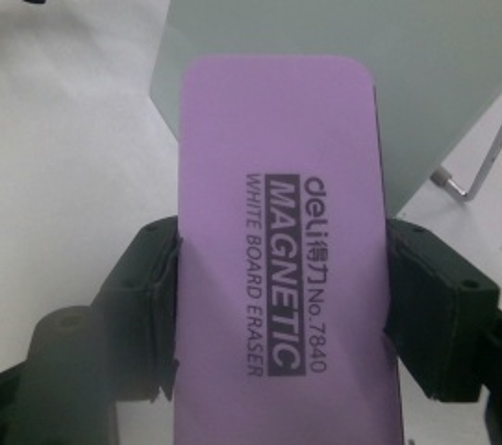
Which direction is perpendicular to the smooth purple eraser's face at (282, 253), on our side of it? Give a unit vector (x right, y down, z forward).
(-0.01, -0.15, -0.99)
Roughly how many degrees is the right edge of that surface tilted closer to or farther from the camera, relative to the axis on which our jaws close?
2° closer to the camera.
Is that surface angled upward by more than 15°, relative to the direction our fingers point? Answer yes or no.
Yes.
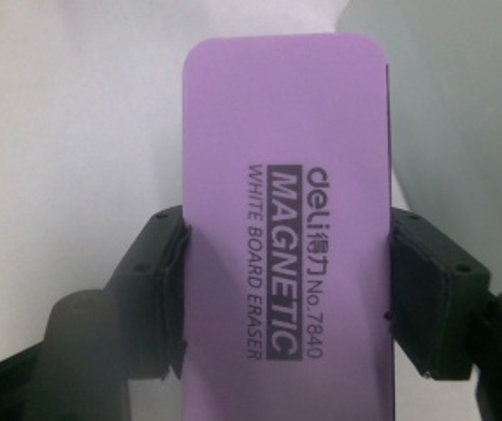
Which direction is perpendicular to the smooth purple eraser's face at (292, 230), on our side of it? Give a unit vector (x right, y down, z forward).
(-0.08, -0.03, -1.00)
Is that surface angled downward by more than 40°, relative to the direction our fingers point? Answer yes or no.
No.
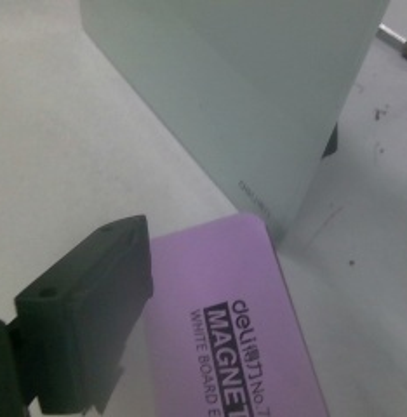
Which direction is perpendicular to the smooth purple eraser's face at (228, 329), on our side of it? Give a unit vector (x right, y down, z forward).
(-0.22, -0.49, -0.84)
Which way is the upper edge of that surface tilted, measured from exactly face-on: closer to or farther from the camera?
Farther from the camera.
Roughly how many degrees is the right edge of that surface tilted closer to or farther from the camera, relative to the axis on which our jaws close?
4° closer to the camera.
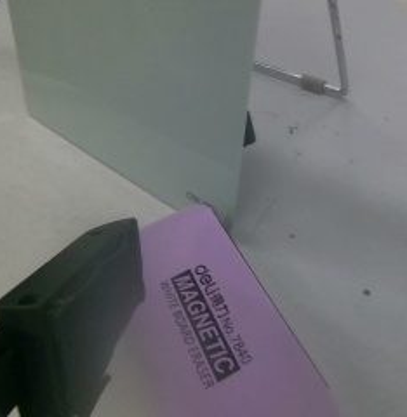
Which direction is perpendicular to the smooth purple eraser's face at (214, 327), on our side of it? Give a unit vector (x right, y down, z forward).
(-0.21, -0.64, -0.74)
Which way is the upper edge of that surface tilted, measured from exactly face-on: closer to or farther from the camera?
Farther from the camera.
